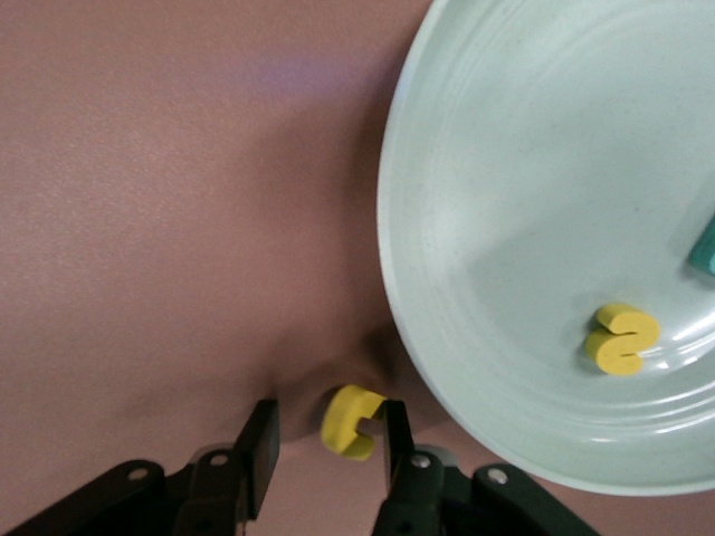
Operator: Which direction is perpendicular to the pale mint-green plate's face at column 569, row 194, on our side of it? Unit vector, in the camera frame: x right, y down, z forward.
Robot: x=0.07, y=0.24, z=-0.97
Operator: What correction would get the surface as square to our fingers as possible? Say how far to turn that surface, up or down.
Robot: Turn it up by 8 degrees
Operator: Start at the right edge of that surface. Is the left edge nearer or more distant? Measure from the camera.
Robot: Nearer
